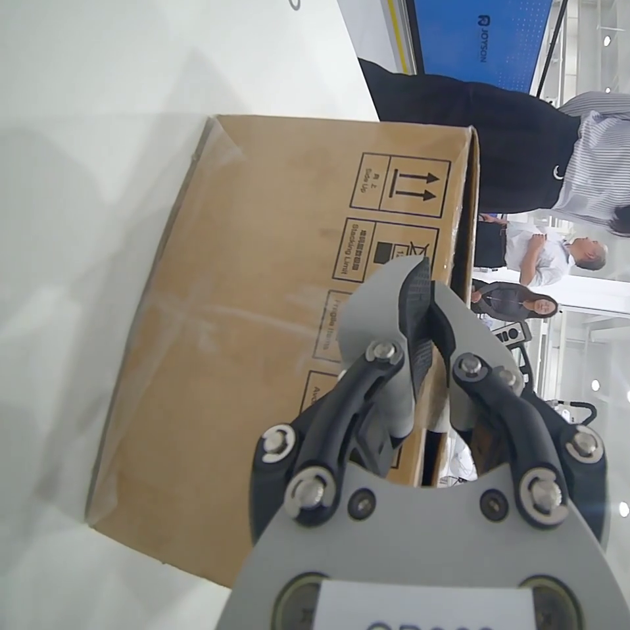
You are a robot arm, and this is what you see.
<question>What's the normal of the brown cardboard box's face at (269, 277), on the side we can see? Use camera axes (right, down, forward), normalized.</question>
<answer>x=-0.40, y=-0.19, z=-0.89</answer>
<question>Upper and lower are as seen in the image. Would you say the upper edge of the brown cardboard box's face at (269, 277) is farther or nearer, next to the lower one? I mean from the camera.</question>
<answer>farther</answer>
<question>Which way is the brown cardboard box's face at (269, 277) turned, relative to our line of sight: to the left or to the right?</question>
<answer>to the left</answer>
